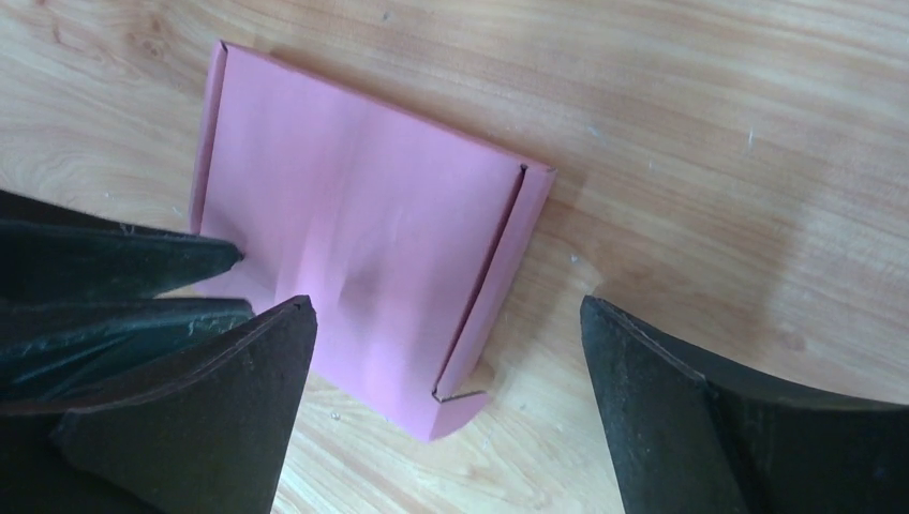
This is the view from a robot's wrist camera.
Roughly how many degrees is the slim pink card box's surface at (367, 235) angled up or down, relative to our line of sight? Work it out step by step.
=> Normal (right, down, forward): x=-0.40, y=0.16, z=-0.90
Result: 8 deg down.
